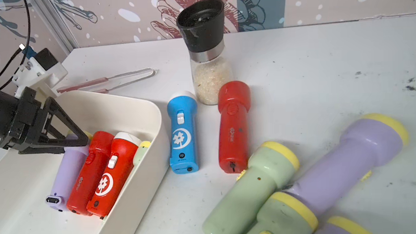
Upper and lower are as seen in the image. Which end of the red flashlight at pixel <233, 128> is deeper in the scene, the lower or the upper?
the upper end
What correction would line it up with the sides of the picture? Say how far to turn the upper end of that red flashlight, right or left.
turn it 2 degrees left
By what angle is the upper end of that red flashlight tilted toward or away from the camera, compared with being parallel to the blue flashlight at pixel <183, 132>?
4 degrees away from the camera
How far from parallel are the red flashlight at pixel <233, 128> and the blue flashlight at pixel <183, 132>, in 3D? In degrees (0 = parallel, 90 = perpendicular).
9 degrees
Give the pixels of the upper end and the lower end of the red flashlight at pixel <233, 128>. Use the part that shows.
<235, 81> and <232, 173>
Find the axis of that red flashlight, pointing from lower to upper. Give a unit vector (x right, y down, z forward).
[0.07, -0.77, 0.63]
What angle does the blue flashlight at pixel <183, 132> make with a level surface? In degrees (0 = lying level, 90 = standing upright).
7 degrees
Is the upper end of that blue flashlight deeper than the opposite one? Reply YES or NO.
YES
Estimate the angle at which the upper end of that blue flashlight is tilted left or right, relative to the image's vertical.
2 degrees left
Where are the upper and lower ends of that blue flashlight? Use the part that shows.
<182, 91> and <184, 173>
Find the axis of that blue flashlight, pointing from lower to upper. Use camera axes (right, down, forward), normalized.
[-0.09, -0.80, 0.60]
